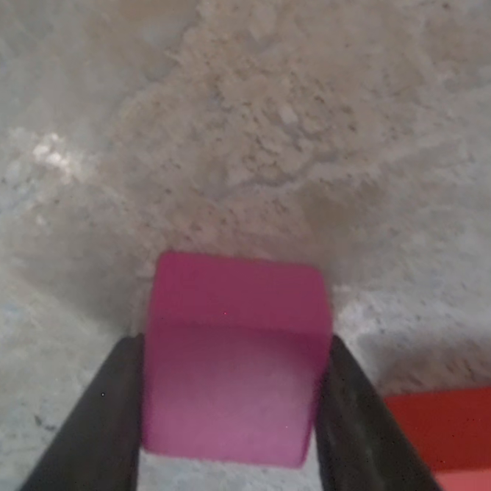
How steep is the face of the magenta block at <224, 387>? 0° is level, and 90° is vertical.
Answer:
5 degrees.
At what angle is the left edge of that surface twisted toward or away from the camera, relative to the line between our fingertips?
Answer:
4 degrees away.
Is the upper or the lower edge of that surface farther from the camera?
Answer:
Lower.
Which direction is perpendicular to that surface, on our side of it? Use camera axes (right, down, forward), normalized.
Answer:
(-0.03, 0.53, -0.85)
